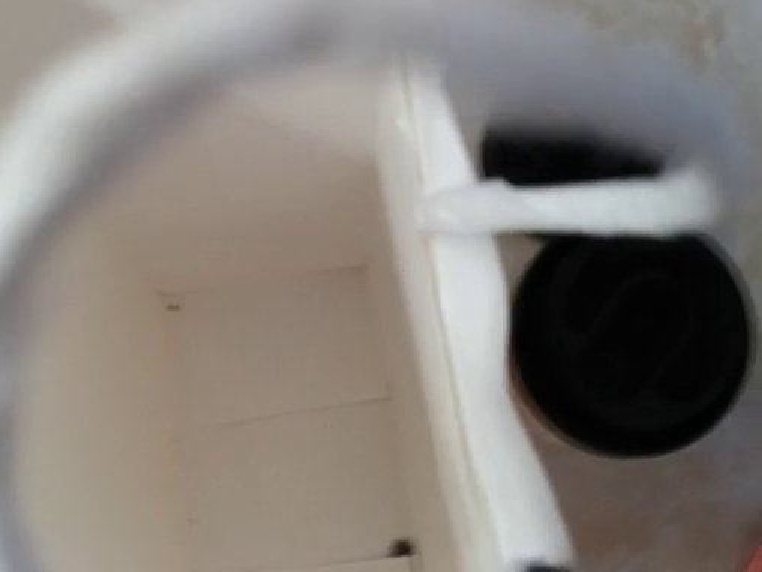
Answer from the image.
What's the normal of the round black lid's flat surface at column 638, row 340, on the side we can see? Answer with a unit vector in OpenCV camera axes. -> (0.03, -0.28, -0.96)
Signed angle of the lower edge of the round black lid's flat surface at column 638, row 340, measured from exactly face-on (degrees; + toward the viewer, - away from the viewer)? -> 14
